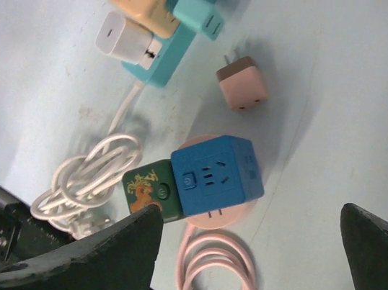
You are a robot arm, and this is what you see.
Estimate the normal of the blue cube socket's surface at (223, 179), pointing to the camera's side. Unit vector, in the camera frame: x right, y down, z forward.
(-0.48, -0.07, -0.88)
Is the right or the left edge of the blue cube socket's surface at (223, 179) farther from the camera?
left
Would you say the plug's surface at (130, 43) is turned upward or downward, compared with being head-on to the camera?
down
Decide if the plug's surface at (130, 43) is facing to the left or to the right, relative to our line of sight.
right
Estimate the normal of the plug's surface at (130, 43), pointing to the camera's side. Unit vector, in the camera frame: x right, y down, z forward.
(0.67, 0.60, -0.45)
